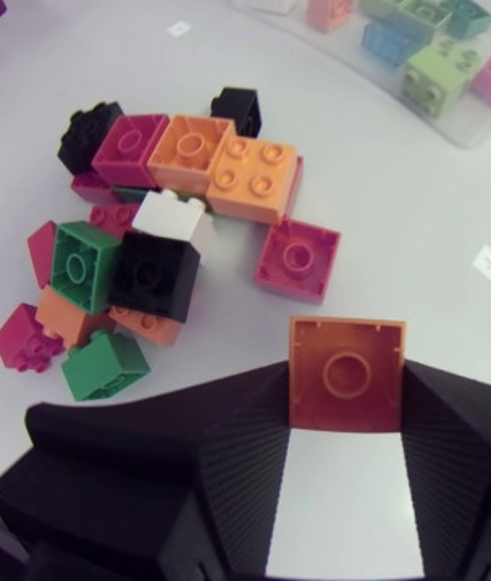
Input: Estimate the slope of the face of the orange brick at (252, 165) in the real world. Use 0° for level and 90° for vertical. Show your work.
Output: Normal (right, down, forward): x=-0.19, y=-0.19, z=-0.96
Up: x=-0.17, y=-0.21, z=-0.96
Result: 2 deg
